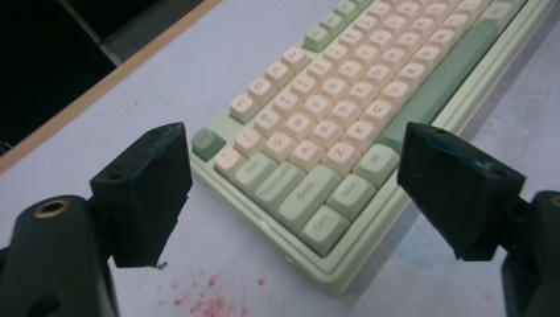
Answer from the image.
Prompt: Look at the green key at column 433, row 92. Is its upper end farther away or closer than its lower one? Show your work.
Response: Ends: upper column 496, row 24; lower column 384, row 146
Axis, lower to upper (right, down, forward): (0.70, -0.67, 0.23)
Result: Farther away

